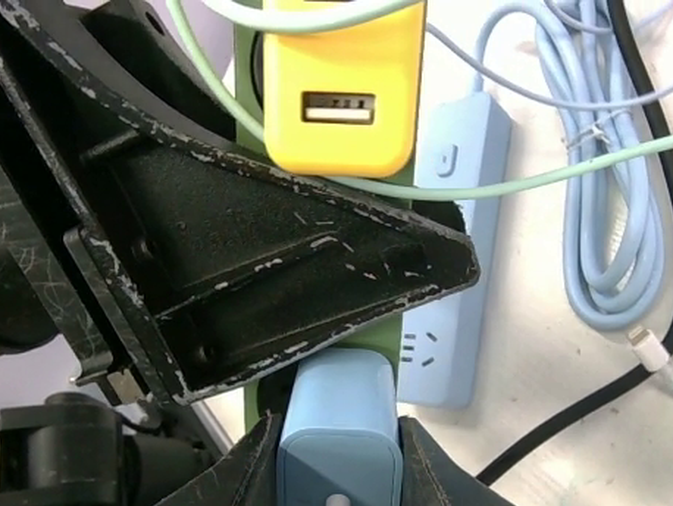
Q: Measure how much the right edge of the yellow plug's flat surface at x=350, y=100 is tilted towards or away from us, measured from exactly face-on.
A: 5° towards us
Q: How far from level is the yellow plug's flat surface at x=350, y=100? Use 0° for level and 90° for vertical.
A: 51°
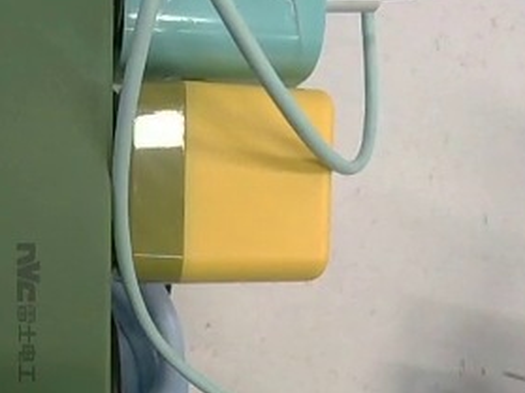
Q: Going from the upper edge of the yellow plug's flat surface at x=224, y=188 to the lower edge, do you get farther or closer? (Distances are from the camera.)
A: closer
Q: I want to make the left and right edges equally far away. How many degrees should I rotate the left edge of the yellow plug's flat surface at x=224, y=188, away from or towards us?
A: turn it 21° away from us
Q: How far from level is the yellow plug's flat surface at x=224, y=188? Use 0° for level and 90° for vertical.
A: 18°
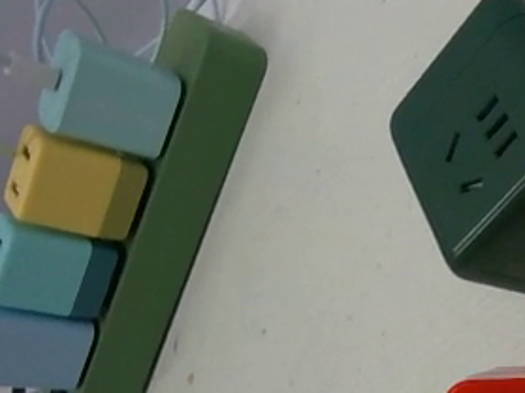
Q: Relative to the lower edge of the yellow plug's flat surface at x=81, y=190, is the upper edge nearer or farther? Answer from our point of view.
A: nearer
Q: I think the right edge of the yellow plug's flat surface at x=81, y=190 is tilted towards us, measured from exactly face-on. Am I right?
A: nope
